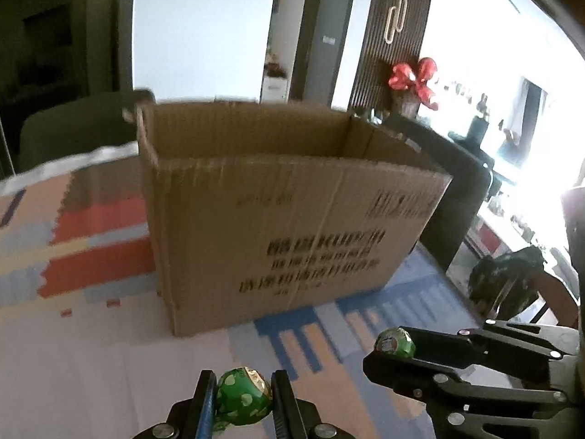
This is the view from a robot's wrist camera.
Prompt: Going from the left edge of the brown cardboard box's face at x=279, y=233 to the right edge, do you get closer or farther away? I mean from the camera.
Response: Farther away.

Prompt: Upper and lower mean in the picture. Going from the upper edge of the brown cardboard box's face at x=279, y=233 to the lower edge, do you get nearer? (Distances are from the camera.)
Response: No.

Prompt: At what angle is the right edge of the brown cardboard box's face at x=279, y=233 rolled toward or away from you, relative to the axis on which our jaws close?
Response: Away by 18°.

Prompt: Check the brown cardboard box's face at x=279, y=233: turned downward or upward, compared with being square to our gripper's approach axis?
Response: Down.

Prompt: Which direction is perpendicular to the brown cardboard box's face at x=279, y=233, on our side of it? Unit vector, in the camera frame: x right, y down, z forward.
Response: x=0.42, y=0.60, z=-0.68

